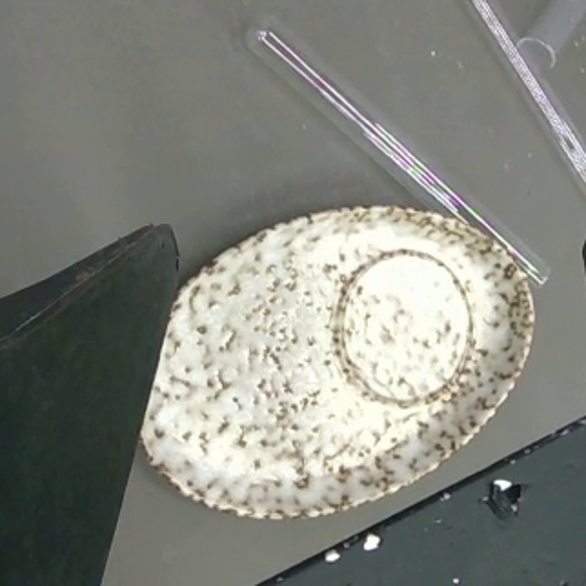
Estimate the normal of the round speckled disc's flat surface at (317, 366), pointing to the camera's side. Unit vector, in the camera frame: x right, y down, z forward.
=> x=0.36, y=-0.06, z=-0.93
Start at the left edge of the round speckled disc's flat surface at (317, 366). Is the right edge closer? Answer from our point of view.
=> Nope
